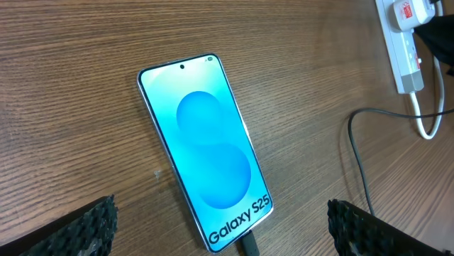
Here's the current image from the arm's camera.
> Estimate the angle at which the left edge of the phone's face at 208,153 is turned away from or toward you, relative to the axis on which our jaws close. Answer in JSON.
{"direction": "toward", "degrees": 30}
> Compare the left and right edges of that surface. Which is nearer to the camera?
the left edge
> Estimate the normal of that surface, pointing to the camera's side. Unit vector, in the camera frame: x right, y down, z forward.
x=0.50, y=-0.10, z=-0.86
